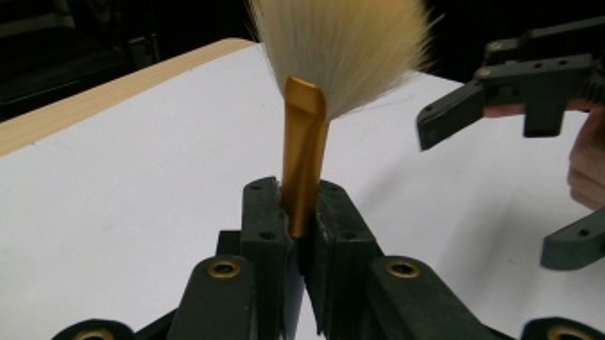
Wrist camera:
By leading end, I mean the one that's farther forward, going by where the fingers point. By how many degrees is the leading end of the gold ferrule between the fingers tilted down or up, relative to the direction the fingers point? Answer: 72° down
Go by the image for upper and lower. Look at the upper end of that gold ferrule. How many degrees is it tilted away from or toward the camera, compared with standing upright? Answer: 5° away
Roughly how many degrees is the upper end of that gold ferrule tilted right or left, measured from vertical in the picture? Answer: 5° right
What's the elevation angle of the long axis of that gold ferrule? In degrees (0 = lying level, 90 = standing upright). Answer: 85°
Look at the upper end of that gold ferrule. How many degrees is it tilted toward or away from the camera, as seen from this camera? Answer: 29° toward
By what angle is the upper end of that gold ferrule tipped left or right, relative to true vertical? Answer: 2° left
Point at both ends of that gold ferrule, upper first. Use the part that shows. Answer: (310, 78) and (296, 237)
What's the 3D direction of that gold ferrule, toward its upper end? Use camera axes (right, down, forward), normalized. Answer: [0.07, -0.87, -0.50]
